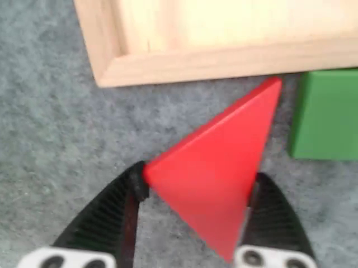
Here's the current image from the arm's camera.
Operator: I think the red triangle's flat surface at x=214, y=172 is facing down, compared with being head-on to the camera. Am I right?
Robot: Yes.
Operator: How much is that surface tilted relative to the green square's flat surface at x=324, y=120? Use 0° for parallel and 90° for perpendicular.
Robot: 3 degrees.
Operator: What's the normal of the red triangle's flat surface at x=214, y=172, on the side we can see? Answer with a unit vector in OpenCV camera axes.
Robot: x=-0.02, y=0.45, z=-0.89
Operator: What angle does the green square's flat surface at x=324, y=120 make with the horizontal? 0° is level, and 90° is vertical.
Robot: 2 degrees.
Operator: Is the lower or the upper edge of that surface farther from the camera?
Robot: Lower.
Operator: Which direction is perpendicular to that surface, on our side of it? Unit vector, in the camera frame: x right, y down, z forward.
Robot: x=-0.04, y=0.48, z=-0.87
